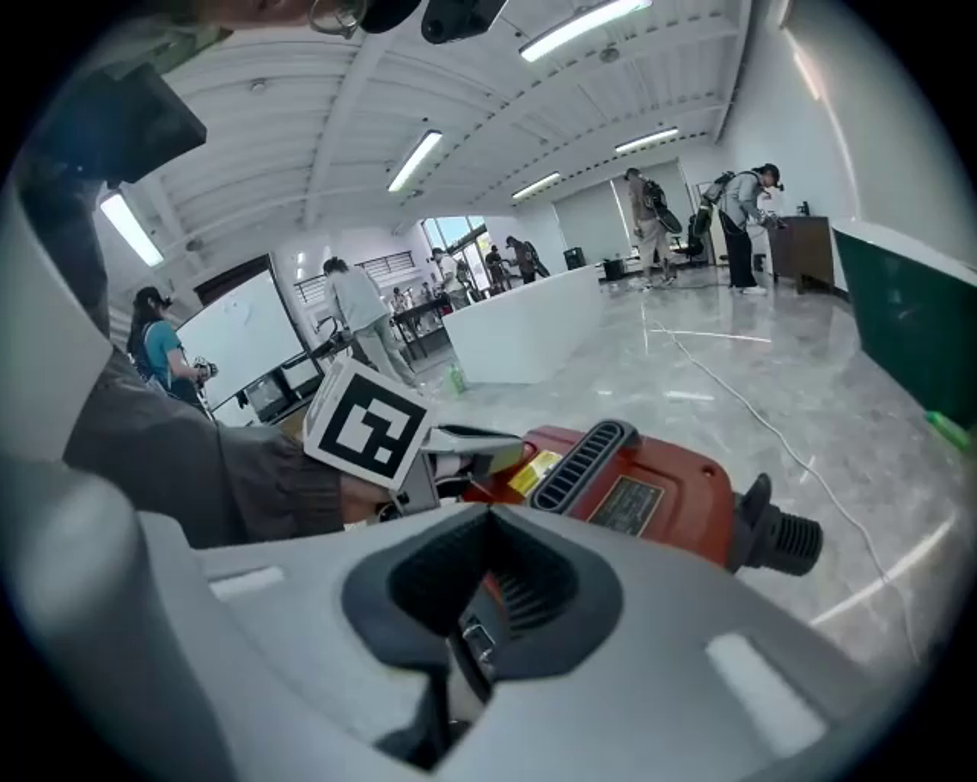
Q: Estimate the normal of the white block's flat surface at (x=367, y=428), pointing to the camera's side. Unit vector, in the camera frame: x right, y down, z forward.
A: (0.43, 0.03, -0.90)
